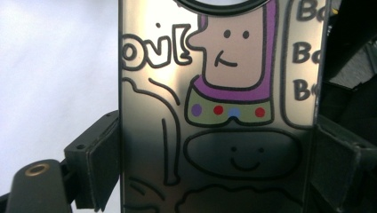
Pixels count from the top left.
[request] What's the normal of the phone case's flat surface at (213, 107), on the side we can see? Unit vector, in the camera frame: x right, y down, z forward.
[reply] [-0.07, 0.12, -0.99]
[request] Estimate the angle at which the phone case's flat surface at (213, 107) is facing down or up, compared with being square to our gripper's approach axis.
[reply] up by 11 degrees
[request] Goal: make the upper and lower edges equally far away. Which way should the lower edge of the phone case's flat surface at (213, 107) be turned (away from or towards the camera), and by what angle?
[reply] turn it towards the camera by 7 degrees
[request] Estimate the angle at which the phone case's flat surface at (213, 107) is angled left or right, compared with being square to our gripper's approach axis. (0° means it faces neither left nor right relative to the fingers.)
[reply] left by 4 degrees
